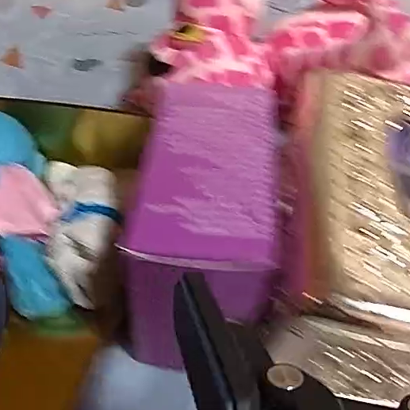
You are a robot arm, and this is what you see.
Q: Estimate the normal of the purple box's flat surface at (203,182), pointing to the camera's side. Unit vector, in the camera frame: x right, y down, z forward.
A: (0.02, -0.67, -0.74)
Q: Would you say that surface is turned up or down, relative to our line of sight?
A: up
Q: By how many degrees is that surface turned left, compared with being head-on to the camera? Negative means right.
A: -1
